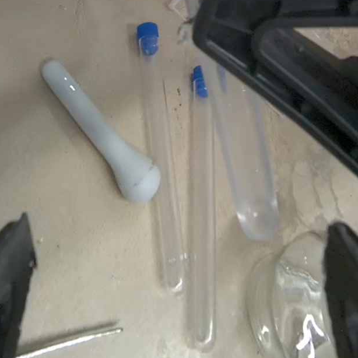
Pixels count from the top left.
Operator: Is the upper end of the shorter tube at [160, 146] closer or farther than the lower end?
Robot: Farther.
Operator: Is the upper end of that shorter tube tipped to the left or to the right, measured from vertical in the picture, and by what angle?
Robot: 7° left.
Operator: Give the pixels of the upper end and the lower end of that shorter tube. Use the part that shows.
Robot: [144, 23] and [179, 292]
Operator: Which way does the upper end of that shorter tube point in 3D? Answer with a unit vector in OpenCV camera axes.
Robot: (-0.16, -0.98, 0.13)
